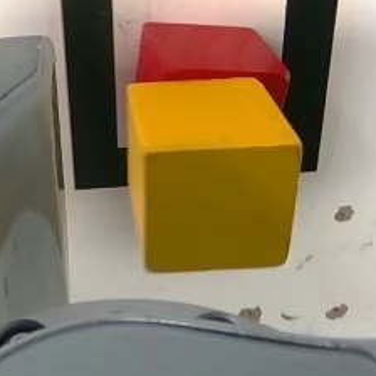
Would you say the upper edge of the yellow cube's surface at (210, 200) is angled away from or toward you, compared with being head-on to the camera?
toward
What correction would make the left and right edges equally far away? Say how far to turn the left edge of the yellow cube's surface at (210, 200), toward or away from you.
turn it 14° away from me
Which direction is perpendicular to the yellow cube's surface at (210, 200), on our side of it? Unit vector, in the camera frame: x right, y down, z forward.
(0.17, 0.54, -0.82)
